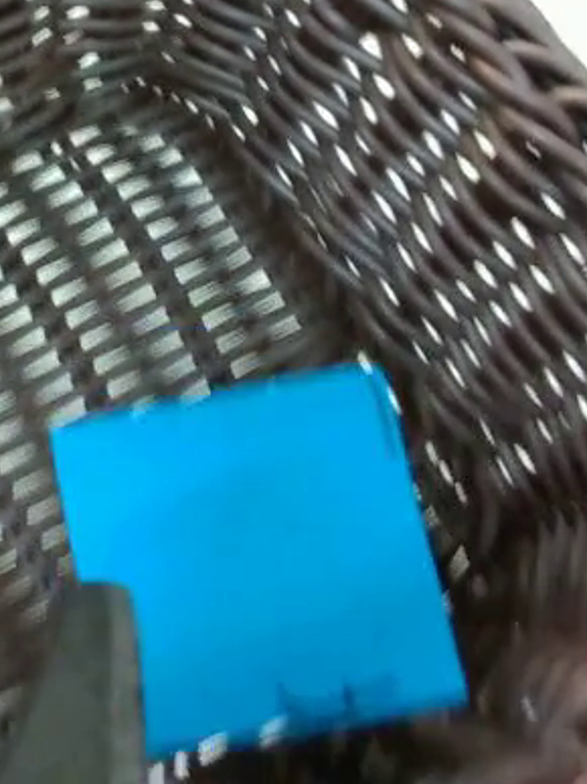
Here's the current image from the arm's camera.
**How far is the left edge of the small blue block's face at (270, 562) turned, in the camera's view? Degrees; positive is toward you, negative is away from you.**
8

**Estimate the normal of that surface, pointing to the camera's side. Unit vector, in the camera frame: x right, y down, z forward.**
(0.15, -0.17, -0.97)

